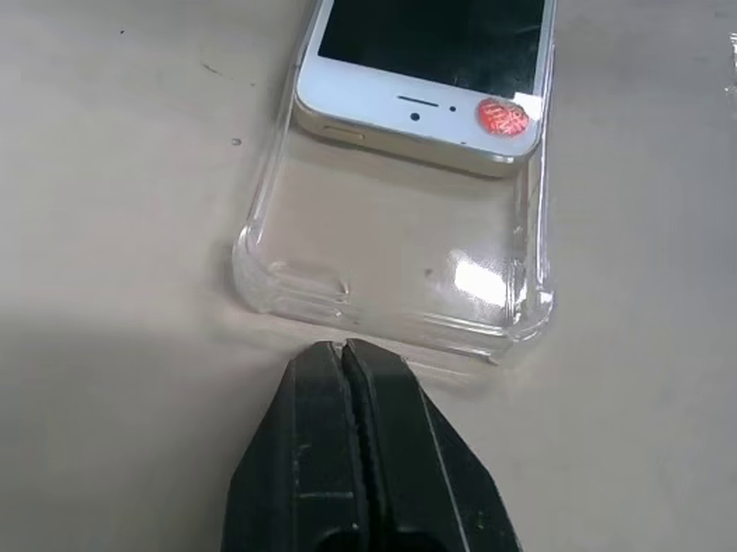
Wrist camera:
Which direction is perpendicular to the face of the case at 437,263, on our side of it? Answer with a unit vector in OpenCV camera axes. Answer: (0.16, -0.48, -0.86)
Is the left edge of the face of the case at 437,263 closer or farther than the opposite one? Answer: Closer.
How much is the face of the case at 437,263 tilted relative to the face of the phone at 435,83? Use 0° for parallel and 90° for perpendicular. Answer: 1 deg.
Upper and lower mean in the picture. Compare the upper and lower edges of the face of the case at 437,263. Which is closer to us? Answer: Lower.
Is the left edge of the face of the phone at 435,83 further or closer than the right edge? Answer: Closer.
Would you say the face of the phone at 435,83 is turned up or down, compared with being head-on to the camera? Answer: Up.
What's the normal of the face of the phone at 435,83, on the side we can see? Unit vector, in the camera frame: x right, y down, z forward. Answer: (0.17, -0.47, -0.86)
